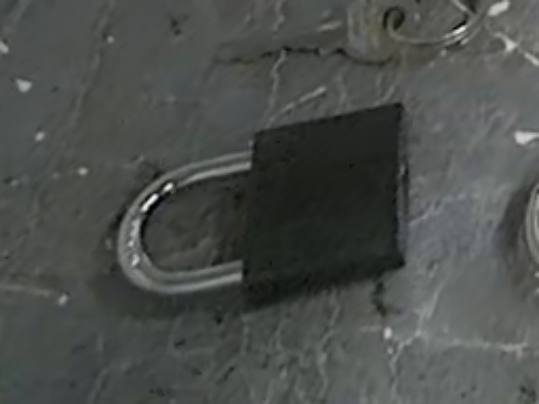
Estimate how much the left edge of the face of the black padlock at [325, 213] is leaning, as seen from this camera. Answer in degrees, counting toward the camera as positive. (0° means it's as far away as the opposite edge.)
-11

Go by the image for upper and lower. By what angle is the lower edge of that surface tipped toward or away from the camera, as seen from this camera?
25 degrees toward

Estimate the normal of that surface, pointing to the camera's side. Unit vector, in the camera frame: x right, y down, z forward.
x=-0.19, y=-0.43, z=-0.88

